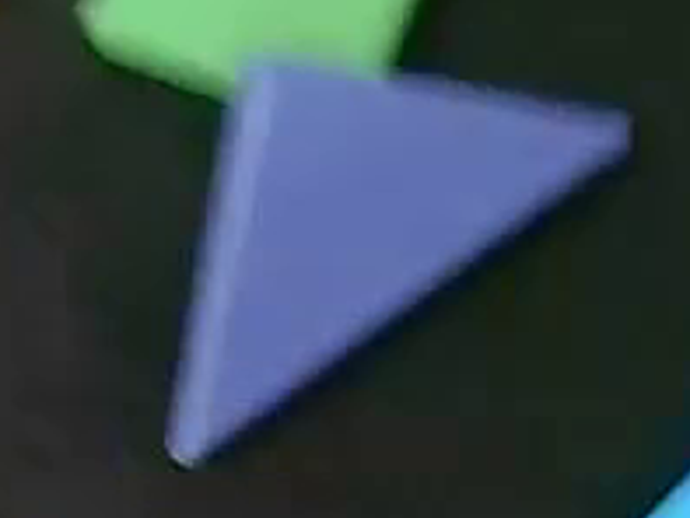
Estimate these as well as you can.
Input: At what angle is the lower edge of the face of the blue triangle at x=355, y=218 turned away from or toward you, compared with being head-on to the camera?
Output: 5° toward
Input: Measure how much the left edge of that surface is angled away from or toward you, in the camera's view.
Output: 9° toward
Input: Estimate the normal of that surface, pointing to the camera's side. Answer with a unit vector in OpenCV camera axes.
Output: x=0.15, y=-0.07, z=-0.99
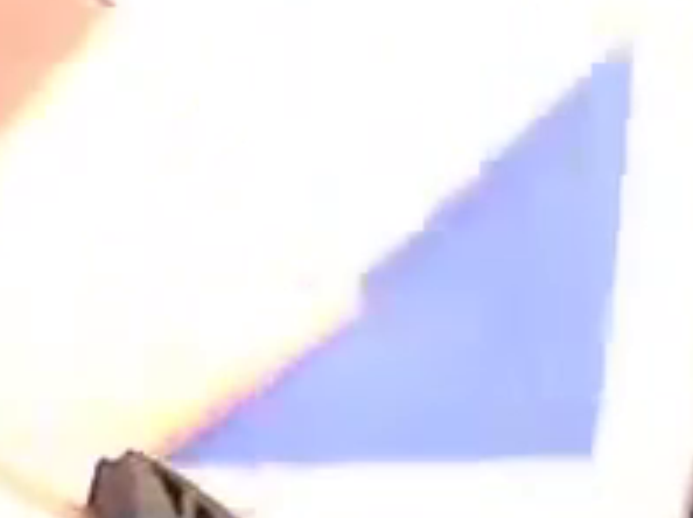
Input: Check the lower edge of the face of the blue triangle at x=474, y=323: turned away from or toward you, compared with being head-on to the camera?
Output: away
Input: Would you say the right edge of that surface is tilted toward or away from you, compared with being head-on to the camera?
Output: away
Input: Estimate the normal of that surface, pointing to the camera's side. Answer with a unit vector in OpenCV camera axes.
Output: x=0.21, y=0.43, z=-0.88
